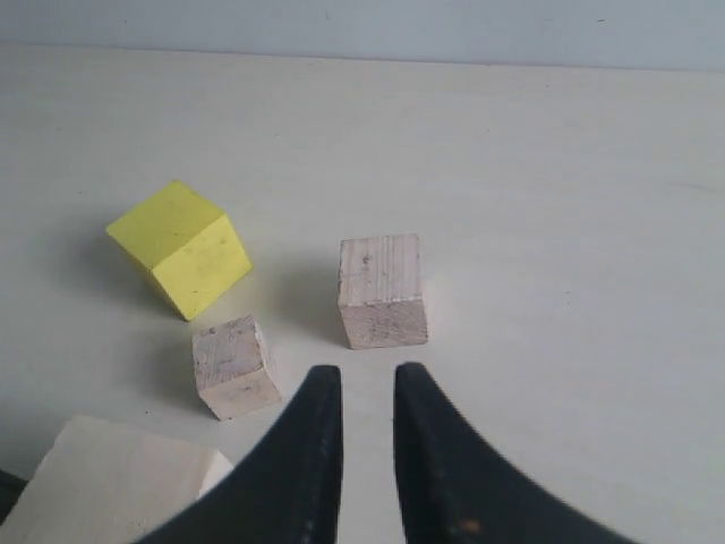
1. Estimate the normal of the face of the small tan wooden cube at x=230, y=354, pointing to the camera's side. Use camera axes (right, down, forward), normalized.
x=-0.18, y=-0.60, z=-0.78
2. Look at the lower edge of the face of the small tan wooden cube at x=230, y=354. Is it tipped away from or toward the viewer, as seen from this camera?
Toward.
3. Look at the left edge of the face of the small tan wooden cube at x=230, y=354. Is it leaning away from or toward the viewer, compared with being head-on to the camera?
Away.
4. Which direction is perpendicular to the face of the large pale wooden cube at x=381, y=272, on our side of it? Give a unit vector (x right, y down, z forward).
x=-0.18, y=-0.59, z=-0.79
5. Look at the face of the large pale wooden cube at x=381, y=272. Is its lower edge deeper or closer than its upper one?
Closer.
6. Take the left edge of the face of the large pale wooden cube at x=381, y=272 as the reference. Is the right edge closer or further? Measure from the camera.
Closer.
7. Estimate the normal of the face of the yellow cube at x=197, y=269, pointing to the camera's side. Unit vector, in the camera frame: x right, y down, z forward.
x=0.70, y=0.49, z=-0.52
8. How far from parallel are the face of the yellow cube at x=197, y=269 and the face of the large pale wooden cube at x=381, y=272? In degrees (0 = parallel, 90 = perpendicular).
90 deg.
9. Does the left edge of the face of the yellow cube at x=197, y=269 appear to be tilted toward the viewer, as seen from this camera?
Yes.
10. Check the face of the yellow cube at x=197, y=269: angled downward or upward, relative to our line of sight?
Down.
